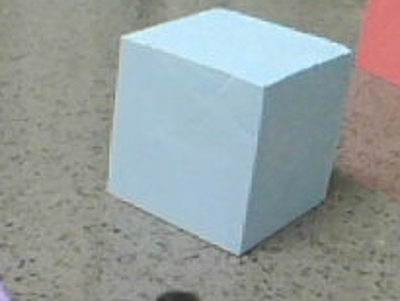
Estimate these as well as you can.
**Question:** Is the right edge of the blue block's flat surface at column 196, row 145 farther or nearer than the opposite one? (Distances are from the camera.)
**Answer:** nearer

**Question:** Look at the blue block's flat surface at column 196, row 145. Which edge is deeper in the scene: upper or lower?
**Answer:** lower

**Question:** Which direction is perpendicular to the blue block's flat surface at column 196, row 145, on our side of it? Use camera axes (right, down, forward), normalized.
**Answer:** (-0.58, 0.26, -0.77)

